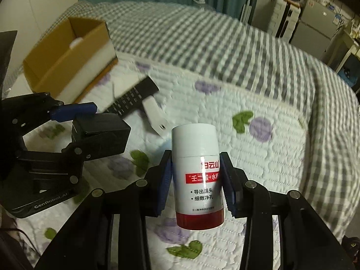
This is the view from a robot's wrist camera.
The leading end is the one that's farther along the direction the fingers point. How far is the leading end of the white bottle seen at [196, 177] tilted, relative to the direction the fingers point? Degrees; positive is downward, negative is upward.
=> -51
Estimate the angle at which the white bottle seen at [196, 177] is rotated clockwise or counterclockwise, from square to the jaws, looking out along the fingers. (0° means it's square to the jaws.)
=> 5 degrees CCW
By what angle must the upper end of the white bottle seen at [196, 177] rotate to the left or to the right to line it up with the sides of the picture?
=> turn it 4 degrees right
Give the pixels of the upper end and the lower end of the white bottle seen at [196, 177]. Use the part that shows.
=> [193, 123] and [200, 230]
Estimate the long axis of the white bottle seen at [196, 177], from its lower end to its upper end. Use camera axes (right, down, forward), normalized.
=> (-0.03, -0.96, 0.29)
